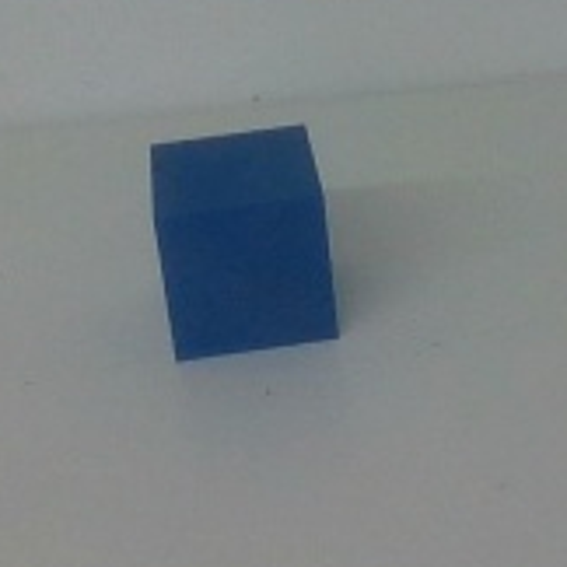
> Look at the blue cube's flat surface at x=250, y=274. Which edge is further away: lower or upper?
lower
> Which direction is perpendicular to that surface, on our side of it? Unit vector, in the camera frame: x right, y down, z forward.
x=0.09, y=0.59, z=-0.80
